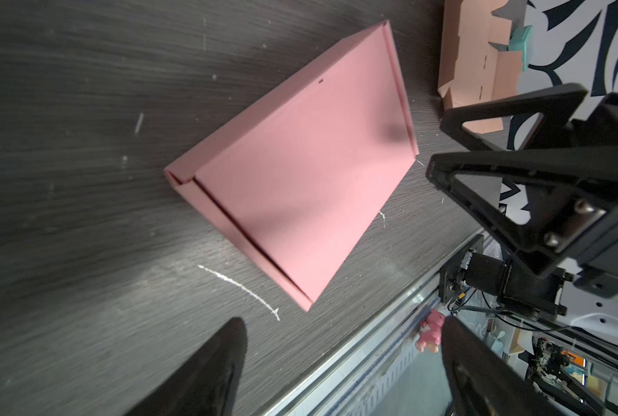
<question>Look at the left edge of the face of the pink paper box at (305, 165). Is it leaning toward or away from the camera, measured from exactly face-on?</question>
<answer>Toward</answer>
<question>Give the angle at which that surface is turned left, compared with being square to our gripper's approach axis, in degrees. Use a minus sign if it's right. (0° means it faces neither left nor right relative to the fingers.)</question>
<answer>-44</answer>
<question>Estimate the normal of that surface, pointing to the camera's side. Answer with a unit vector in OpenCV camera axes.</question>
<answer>[0.59, 0.20, -0.78]</answer>
